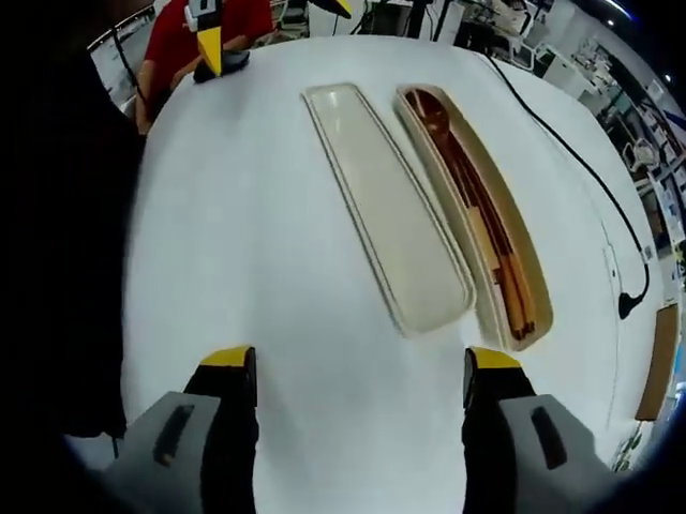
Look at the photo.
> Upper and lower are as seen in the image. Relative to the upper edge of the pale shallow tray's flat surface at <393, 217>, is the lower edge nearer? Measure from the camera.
Yes.
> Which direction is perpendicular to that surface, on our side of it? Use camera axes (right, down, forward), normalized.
[-0.02, -0.28, -0.96]
